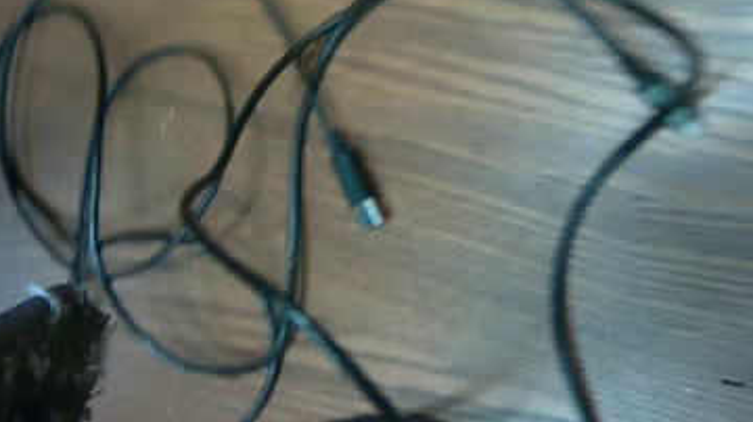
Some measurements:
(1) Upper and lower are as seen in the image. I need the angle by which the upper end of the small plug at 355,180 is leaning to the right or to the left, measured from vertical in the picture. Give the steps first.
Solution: Ends: upper 333,132; lower 376,228
Result: to the left by 24°
